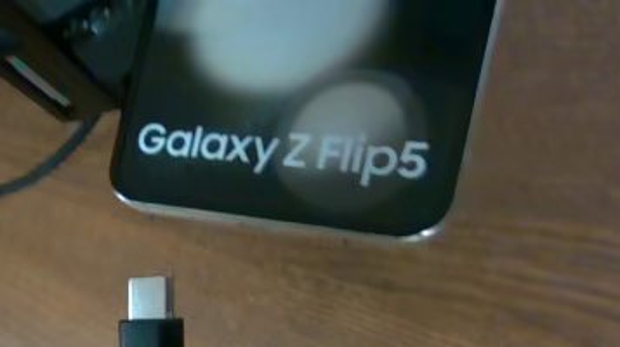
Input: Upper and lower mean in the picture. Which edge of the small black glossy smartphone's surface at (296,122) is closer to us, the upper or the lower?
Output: The lower edge.
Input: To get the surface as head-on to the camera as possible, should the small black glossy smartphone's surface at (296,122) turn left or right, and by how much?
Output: Turn it right by 11°.
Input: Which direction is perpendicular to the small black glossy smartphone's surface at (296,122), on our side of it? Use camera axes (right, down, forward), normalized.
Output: (-0.15, -0.29, -0.94)
